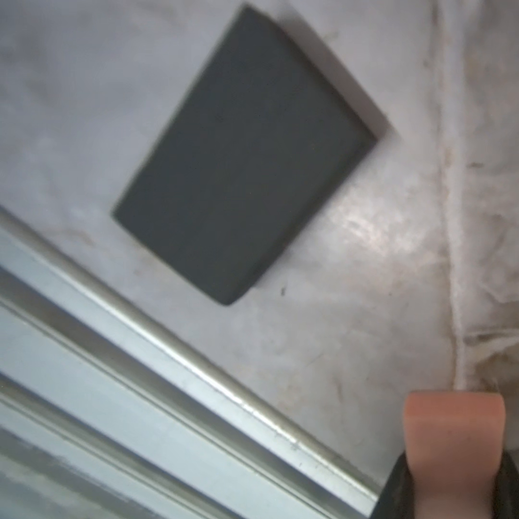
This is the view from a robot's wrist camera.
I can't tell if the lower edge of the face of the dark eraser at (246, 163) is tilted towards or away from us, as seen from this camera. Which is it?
away from us
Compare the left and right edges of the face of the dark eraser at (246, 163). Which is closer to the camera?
the right edge
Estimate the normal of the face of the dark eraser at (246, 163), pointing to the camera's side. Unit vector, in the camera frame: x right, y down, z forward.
[-0.48, 0.34, -0.81]
